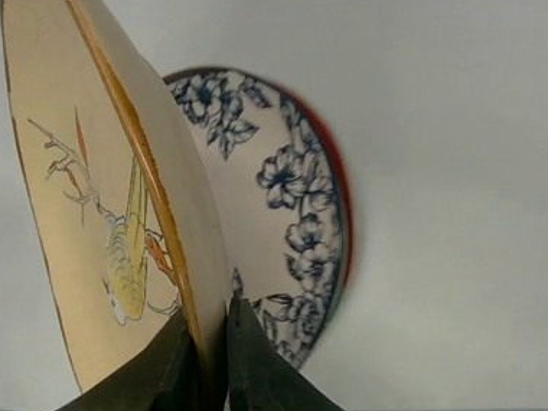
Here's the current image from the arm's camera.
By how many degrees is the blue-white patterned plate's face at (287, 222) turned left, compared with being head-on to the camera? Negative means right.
31
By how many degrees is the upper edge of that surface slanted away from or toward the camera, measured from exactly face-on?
Away from the camera by 6°.
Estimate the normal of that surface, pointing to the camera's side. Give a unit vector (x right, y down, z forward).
[-0.54, -0.11, -0.83]
